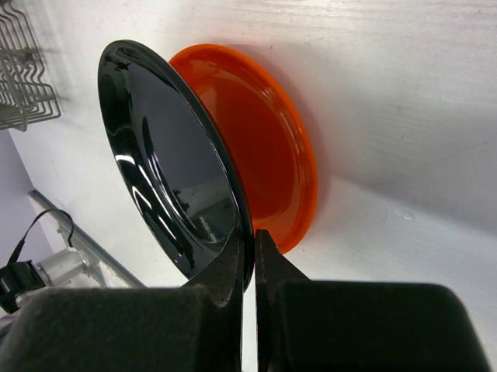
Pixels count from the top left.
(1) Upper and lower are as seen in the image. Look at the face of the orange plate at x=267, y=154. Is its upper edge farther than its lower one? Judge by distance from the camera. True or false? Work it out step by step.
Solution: Normal (right, down, forward): x=-0.70, y=0.37, z=-0.62
Result: false
